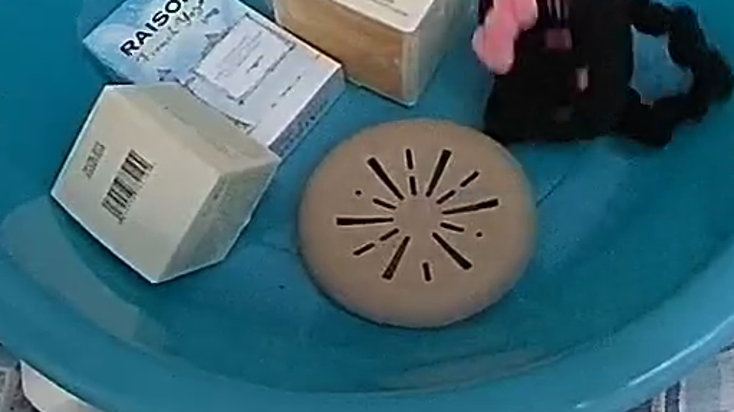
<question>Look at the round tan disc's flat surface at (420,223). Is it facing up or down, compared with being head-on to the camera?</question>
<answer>Up</answer>
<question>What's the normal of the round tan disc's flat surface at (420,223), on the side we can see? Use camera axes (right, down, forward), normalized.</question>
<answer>(-0.03, -0.32, -0.95)</answer>
